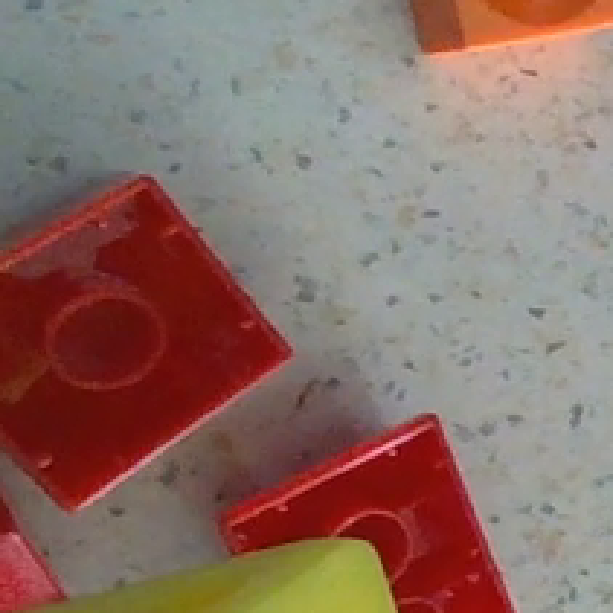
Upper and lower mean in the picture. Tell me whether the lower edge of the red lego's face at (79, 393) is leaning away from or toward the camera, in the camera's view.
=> Away
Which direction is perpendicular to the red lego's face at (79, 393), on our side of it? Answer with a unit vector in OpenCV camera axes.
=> (0.23, 0.08, -0.97)
